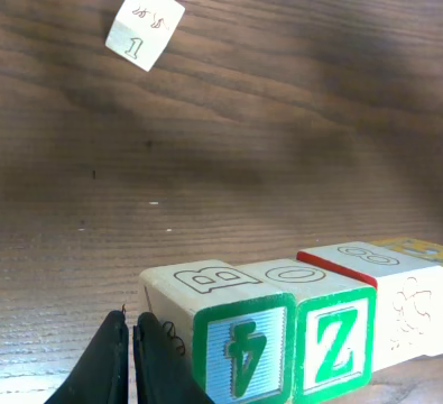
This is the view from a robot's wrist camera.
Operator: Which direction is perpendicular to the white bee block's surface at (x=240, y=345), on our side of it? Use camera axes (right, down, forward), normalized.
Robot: (0.57, 0.07, -0.82)
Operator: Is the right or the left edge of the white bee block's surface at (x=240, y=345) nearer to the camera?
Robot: Left
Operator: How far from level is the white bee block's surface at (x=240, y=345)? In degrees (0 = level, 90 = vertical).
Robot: 12°
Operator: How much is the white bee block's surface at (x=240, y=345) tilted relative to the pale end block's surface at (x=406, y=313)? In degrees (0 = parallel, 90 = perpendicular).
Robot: 2°
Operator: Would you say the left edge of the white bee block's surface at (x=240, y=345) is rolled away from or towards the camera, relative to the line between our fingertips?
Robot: Towards
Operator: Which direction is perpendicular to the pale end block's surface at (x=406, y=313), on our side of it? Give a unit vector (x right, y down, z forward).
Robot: (0.55, 0.10, -0.83)
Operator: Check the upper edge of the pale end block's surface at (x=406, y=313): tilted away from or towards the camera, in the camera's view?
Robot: Towards
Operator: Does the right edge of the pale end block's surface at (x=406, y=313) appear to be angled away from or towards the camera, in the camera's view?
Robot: Away
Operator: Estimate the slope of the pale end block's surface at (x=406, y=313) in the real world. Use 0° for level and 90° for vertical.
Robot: 13°
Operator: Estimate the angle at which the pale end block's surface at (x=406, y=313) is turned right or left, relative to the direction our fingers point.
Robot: 21° right
